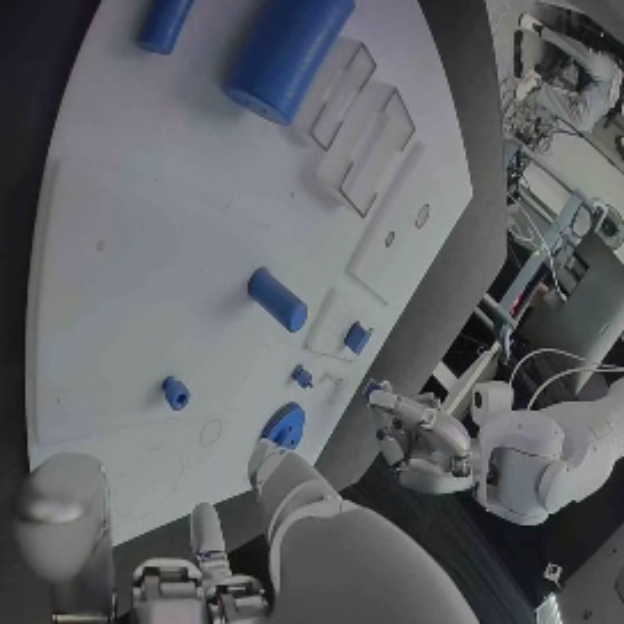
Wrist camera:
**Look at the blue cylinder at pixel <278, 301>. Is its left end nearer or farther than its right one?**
farther

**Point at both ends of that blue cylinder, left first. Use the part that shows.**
<251, 278> and <303, 323>

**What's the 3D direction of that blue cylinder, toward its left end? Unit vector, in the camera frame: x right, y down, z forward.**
(-0.70, -0.51, 0.50)

